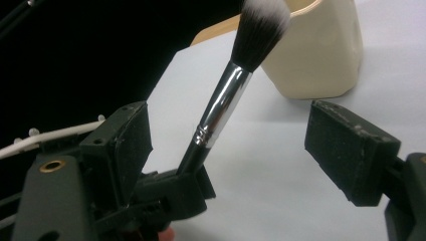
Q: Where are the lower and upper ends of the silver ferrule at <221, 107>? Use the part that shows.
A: <200, 146> and <242, 67>
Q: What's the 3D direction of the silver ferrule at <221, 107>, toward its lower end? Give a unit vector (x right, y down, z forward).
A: x=-0.45, y=0.85, z=0.28
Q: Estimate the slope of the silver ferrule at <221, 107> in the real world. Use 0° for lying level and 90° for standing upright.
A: 22 deg
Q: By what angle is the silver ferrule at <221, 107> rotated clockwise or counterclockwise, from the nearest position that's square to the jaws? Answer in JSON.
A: {"direction": "CW", "degrees": 26}
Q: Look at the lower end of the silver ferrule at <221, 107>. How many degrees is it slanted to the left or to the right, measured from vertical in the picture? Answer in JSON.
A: {"direction": "left", "degrees": 28}
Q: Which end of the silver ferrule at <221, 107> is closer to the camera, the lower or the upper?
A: Upper
